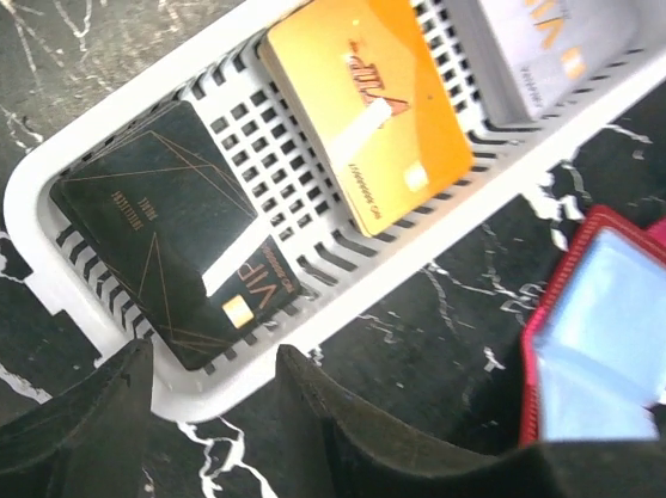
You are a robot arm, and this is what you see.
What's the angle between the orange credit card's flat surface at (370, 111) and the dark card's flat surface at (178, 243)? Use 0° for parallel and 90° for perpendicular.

4°

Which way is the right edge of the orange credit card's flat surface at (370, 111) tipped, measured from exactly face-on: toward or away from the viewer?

away

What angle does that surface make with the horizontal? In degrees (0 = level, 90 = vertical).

1°

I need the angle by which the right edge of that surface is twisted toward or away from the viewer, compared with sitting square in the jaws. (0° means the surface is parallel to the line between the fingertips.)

away by 15°

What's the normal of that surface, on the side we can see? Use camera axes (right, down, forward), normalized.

(0.45, 0.12, -0.88)

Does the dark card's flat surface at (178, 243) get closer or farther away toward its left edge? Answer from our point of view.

closer

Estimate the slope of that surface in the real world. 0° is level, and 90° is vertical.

5°

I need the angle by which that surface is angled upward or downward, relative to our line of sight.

down by 3°

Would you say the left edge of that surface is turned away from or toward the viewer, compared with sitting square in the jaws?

toward

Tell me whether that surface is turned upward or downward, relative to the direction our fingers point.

up

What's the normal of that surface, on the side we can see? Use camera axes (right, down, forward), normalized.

(0.45, 0.06, -0.89)

